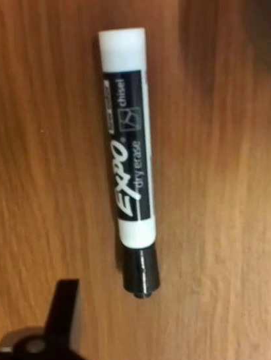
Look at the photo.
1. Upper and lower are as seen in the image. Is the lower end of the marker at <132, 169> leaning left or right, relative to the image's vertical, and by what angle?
4 degrees right
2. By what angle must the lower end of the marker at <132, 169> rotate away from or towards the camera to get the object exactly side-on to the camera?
turn it 18 degrees towards the camera
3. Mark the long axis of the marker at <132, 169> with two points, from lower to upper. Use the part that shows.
<142, 298> and <121, 29>
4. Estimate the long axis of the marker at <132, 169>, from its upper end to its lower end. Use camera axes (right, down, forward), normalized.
[0.07, 0.95, 0.30]
